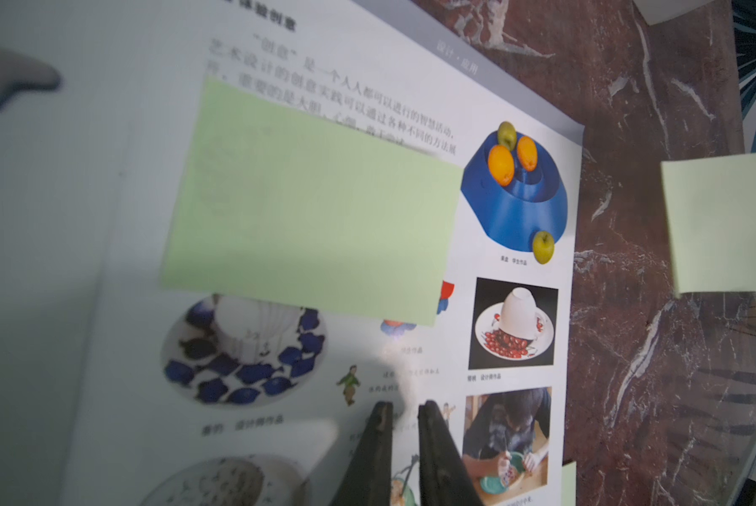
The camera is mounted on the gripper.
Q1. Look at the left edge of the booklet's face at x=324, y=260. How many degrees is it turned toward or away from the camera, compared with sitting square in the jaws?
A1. toward by 32°

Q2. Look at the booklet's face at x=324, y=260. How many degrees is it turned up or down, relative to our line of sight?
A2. 0°

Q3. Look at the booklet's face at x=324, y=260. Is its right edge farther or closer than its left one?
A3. farther

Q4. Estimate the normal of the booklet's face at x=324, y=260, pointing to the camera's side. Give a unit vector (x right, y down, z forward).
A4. x=0.45, y=-0.02, z=-0.89

